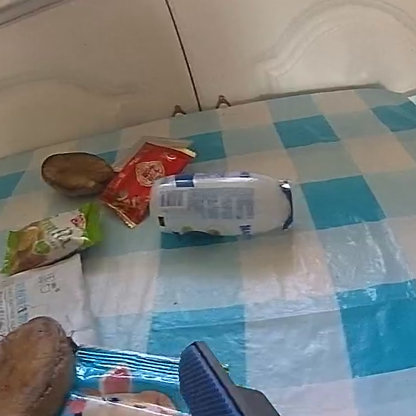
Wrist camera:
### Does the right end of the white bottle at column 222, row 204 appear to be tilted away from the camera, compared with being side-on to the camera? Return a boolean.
False

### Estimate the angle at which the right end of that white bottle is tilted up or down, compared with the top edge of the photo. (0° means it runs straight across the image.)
1 degree up.

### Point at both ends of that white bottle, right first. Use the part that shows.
column 292, row 204 and column 150, row 205

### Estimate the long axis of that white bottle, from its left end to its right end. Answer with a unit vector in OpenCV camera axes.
x=0.98, y=-0.01, z=-0.19

